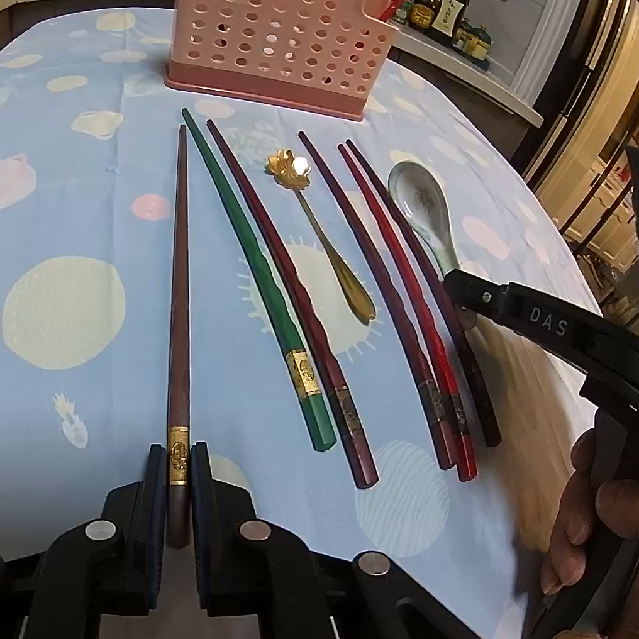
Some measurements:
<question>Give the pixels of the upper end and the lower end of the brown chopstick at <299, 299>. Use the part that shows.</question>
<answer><208, 120> and <368, 487></answer>
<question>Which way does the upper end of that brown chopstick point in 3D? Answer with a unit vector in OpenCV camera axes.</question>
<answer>[-0.36, -0.83, 0.42]</answer>
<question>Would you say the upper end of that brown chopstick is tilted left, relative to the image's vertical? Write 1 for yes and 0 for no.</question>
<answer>1</answer>
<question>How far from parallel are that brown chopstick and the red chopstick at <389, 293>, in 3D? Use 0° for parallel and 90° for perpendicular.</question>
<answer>6°</answer>
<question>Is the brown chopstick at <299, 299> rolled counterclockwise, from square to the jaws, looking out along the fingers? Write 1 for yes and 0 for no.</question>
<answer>1</answer>
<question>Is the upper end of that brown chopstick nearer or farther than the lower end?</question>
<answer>Farther</answer>
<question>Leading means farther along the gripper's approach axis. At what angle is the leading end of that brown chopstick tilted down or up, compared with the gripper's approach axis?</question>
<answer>47° up</answer>
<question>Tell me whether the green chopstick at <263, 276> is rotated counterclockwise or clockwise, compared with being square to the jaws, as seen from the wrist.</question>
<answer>Counterclockwise</answer>
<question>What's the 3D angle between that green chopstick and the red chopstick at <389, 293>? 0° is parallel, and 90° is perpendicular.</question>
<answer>6°</answer>
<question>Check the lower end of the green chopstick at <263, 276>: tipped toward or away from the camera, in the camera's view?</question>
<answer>Toward</answer>
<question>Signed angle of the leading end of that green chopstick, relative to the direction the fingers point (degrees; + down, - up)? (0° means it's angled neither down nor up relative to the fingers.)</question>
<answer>-47</answer>
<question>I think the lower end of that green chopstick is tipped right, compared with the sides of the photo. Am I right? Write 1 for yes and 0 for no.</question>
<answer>1</answer>
